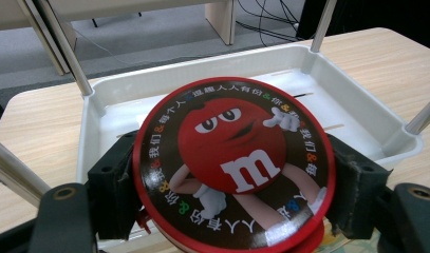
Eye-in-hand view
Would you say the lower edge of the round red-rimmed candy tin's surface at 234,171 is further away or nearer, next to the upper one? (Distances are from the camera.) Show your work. Normal (right, down, forward): x=0.03, y=-0.54, z=-0.84
Result: Nearer
